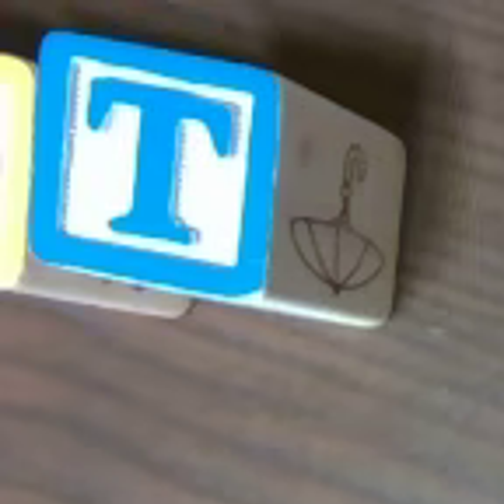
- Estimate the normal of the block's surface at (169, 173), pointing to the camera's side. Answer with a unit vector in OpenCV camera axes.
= (-0.52, -0.12, -0.85)
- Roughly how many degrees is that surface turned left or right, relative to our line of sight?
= left by 34°
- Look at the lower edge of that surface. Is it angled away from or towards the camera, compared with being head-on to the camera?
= towards
